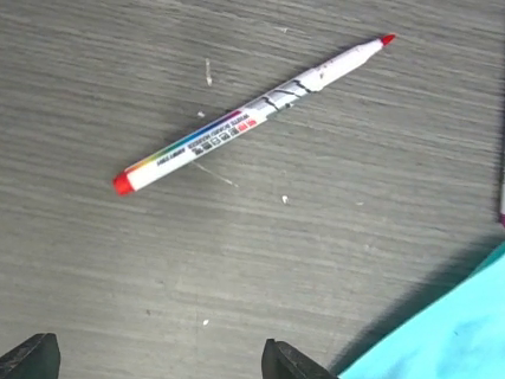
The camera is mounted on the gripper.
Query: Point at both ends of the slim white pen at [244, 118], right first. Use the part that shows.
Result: [394, 36] and [115, 189]
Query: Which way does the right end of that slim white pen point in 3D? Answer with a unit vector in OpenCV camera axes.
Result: (0.88, -0.46, 0.10)
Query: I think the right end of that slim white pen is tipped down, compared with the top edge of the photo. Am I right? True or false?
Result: false
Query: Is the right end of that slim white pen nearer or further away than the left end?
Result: further away
